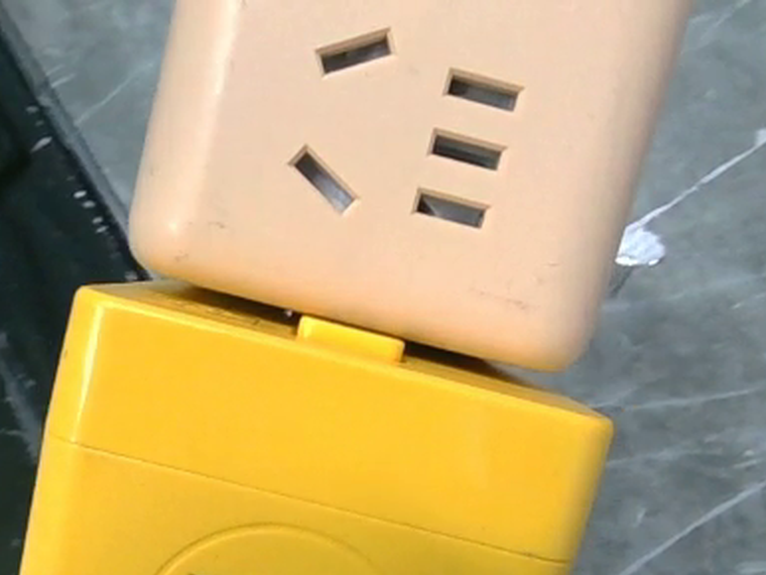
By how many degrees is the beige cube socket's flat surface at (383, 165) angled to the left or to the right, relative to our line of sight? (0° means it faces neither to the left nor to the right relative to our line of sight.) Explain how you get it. Normal (right, down, forward): [0.04, -0.05, -1.00]
Result: 2 deg right
